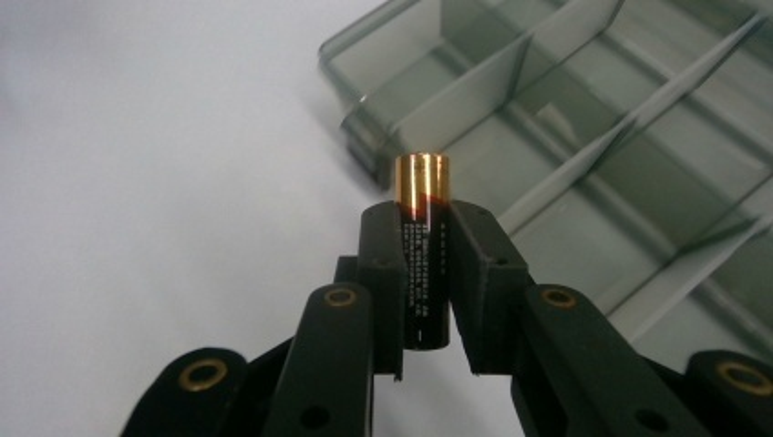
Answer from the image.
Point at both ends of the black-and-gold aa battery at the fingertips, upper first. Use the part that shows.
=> (425, 153) and (427, 349)
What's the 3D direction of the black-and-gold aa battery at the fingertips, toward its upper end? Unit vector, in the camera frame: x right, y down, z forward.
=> [0.00, -0.99, 0.15]
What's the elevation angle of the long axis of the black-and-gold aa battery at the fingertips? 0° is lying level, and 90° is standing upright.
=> 10 degrees
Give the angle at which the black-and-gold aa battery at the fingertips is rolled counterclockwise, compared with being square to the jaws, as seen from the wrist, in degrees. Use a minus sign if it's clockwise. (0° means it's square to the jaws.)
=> 0
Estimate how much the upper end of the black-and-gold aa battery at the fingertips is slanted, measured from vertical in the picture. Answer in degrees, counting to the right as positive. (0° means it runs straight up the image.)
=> -1
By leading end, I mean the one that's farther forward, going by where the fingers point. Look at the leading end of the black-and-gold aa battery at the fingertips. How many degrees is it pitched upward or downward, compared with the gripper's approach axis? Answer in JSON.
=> {"direction": "up", "degrees": 63}
